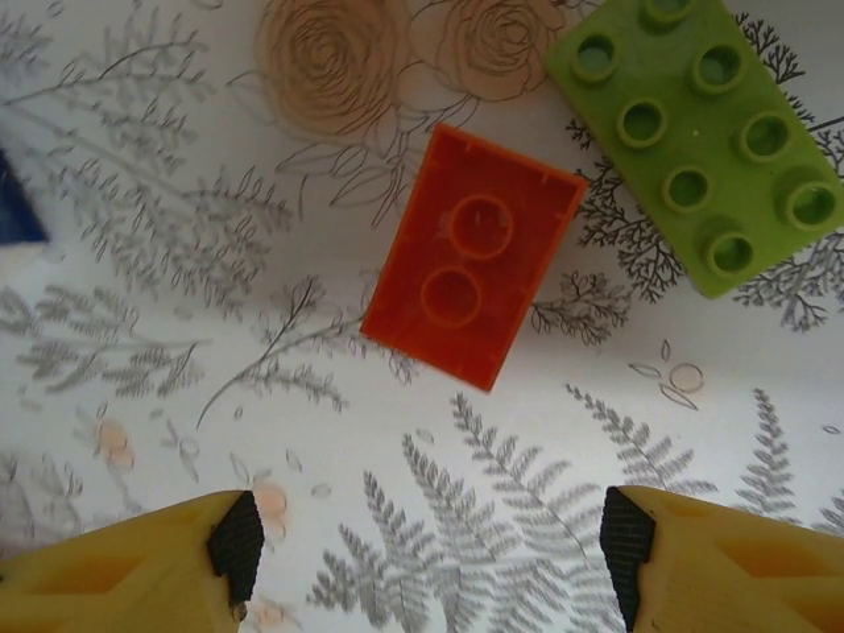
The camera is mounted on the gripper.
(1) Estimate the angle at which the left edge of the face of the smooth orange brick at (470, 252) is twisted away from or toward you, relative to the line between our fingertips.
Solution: Away by 11°
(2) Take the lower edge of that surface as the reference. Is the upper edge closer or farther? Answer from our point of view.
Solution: Closer
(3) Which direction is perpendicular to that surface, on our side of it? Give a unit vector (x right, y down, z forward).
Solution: [-0.19, 0.26, -0.95]
